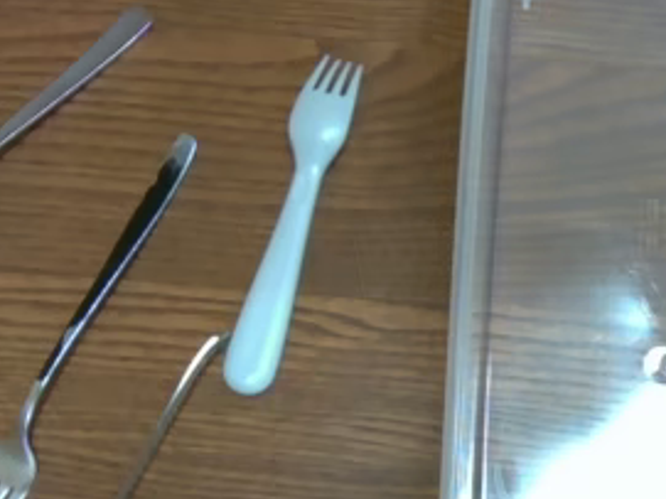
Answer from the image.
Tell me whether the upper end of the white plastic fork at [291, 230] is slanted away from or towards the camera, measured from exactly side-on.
Away.
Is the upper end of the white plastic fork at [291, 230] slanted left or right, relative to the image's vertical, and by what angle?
Right by 16 degrees.
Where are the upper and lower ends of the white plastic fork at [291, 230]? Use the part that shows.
[340, 57] and [246, 393]
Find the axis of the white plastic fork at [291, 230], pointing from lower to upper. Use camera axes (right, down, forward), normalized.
x=0.26, y=-0.91, z=0.31
